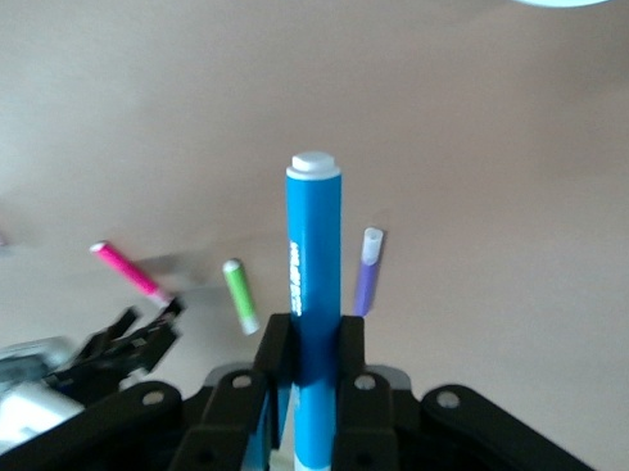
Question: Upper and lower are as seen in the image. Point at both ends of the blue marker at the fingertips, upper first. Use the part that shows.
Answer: x=314, y=152 and x=316, y=470

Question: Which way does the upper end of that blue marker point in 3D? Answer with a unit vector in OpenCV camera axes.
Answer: [-0.01, -0.94, -0.35]

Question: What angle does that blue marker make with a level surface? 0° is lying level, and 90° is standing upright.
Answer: 26 degrees

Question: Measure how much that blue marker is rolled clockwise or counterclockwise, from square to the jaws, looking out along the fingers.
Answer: clockwise by 1 degree

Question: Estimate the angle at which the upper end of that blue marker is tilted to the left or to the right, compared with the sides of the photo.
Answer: 0 degrees

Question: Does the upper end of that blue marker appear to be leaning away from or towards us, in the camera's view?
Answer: towards us

